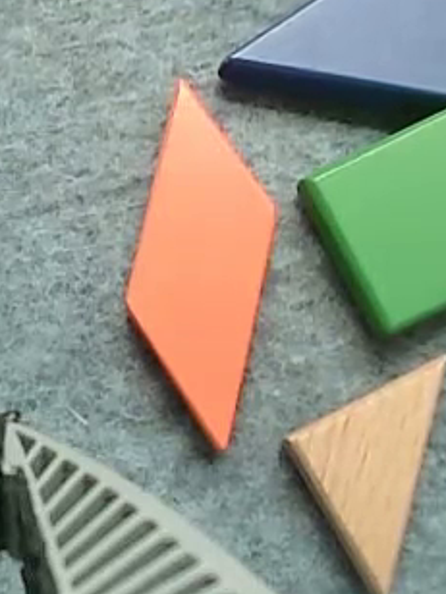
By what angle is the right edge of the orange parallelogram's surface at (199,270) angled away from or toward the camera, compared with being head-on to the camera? 5 degrees away
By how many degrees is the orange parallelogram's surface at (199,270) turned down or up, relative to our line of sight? 11 degrees up
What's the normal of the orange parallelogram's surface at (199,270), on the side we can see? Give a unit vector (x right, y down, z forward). [0.11, -0.16, -0.98]
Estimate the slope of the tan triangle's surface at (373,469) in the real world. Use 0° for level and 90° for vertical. 1 degree
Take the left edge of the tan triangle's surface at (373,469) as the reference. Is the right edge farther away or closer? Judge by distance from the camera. farther away
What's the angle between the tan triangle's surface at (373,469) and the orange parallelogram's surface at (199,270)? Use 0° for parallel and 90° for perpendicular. 1 degree
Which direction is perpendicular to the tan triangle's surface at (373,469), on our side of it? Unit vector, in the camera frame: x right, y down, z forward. [0.13, -0.17, -0.98]
